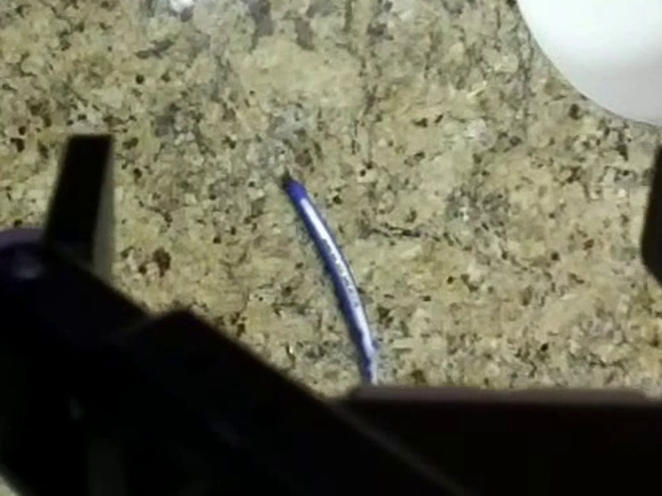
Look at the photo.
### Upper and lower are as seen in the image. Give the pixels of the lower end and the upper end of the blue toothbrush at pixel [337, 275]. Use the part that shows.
[382, 380] and [295, 175]

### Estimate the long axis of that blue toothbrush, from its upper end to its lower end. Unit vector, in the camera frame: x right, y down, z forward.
(0.32, 0.78, 0.54)

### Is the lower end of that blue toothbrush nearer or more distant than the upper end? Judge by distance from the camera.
More distant.

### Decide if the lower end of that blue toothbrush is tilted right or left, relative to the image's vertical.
Right.

